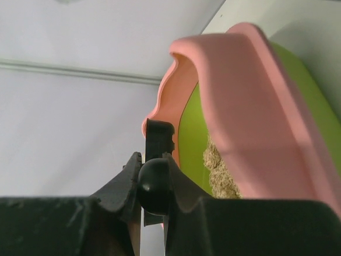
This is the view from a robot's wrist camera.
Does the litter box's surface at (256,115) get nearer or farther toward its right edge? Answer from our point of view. farther
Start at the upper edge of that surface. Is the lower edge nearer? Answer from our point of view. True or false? true
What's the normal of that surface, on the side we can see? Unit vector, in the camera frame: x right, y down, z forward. x=0.09, y=-0.52, z=-0.85
